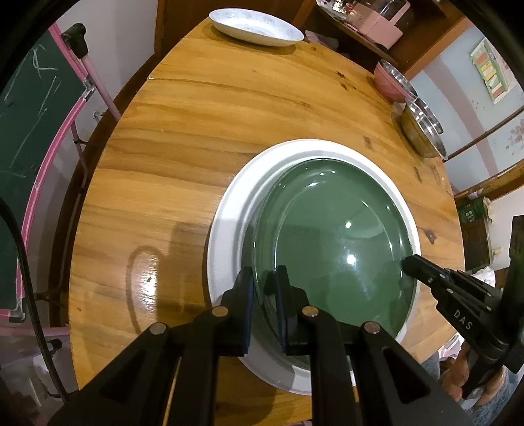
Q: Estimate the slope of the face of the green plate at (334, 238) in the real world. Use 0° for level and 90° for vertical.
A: 8°
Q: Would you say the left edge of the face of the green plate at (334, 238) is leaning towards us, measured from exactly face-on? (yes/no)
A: yes
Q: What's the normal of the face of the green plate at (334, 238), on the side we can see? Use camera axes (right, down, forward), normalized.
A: [0.32, -0.18, -0.93]
